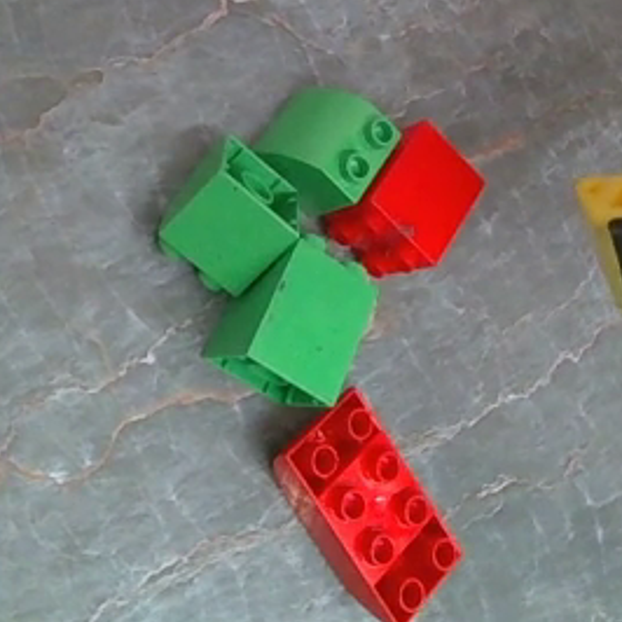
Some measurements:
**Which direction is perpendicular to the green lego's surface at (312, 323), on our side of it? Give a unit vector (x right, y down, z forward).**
[0.49, -0.06, -0.87]

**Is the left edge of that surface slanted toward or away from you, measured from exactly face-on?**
toward me

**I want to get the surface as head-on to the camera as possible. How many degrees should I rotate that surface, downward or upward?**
turn it downward by 3 degrees

